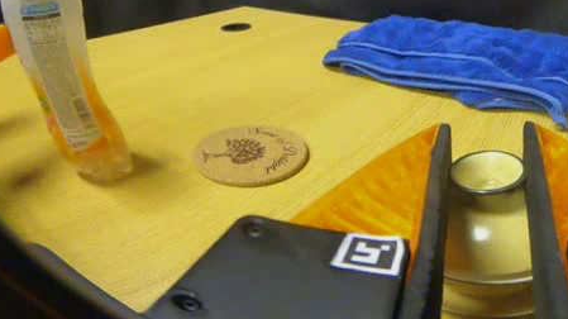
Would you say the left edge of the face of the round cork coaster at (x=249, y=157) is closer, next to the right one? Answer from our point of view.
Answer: No.
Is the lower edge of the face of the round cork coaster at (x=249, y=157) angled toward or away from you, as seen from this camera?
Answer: Toward me.
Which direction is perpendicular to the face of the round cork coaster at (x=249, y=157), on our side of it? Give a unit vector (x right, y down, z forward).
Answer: (-0.19, -0.80, -0.57)
